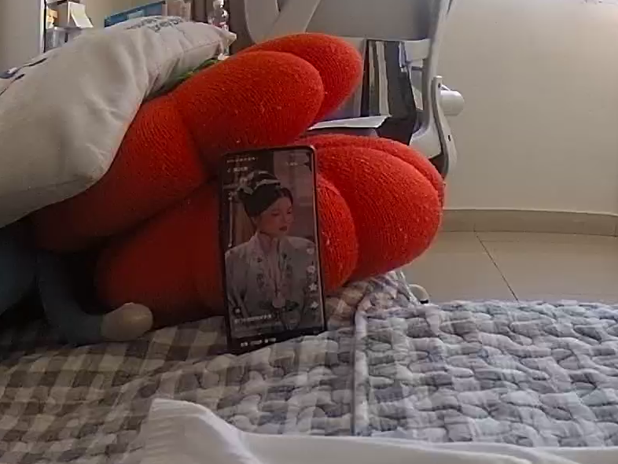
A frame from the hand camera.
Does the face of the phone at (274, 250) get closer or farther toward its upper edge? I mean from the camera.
farther
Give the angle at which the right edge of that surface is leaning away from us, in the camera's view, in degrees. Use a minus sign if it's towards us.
2
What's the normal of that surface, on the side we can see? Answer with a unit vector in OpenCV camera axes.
(0.10, -0.27, -0.96)
